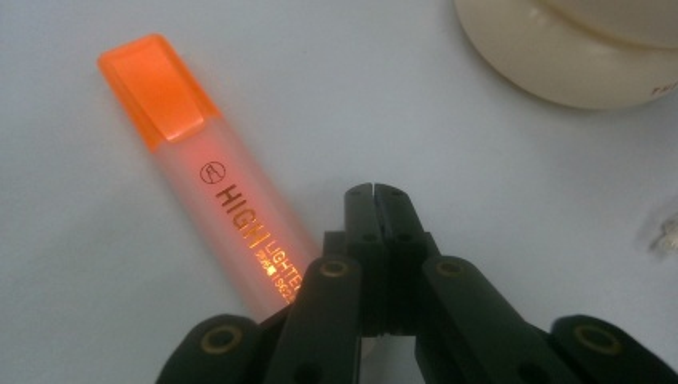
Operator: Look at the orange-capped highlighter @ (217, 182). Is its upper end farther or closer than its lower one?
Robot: Farther.
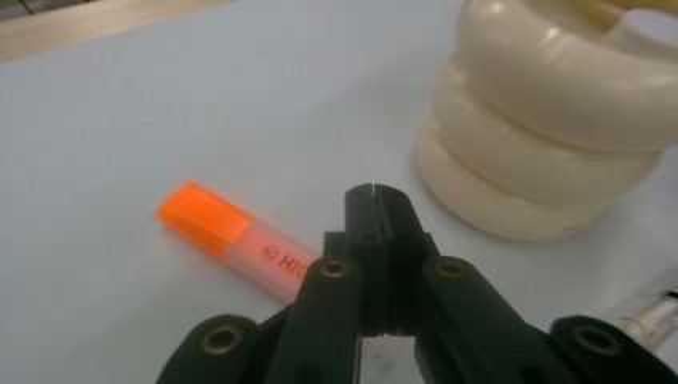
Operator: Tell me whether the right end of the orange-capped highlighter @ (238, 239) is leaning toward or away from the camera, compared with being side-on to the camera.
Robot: Toward.
